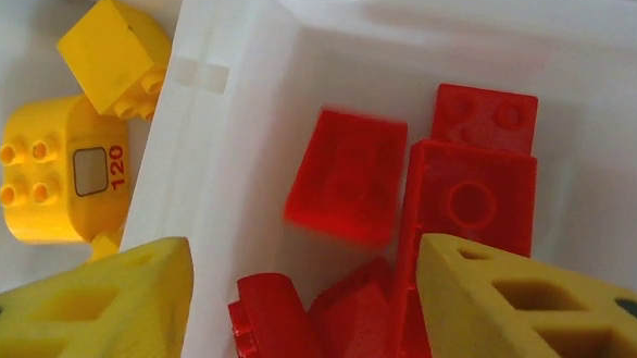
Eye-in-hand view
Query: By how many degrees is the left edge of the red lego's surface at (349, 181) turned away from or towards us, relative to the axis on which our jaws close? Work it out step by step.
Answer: Normal (right, down, forward): [-0.19, -0.13, -0.97]
Line between the fingertips: [1.00, -0.01, 0.03]
Result: 13 degrees away from us
